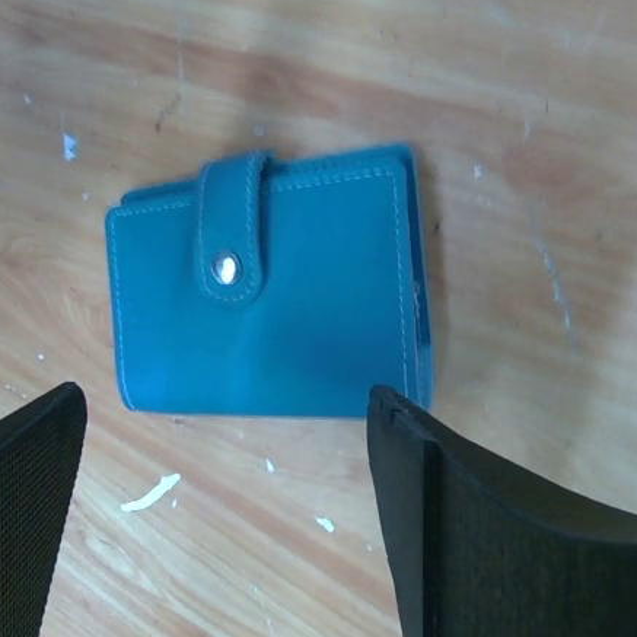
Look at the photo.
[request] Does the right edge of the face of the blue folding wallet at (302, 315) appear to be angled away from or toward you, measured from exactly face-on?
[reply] toward
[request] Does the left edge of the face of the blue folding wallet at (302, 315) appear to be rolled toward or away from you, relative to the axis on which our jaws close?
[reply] away
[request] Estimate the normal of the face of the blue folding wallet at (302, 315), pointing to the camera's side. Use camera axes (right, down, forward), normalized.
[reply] (-0.37, 0.09, -0.92)
